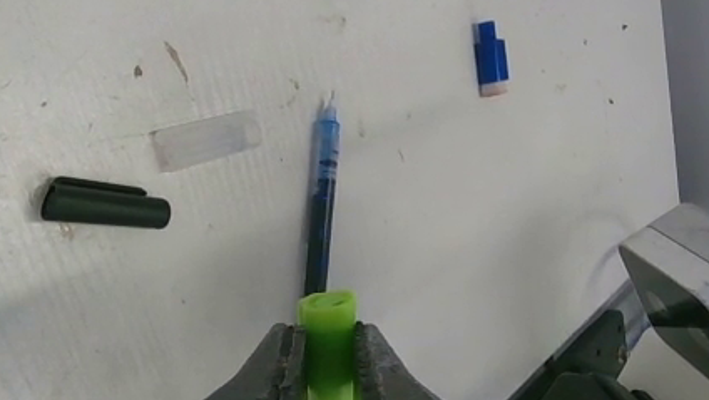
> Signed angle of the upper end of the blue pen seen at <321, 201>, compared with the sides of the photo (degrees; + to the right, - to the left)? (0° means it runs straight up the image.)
4
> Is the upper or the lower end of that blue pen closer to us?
the lower end
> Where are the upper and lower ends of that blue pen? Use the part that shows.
<328, 104> and <314, 296>
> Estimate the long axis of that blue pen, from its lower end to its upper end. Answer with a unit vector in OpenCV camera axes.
x=0.07, y=-0.99, z=0.15
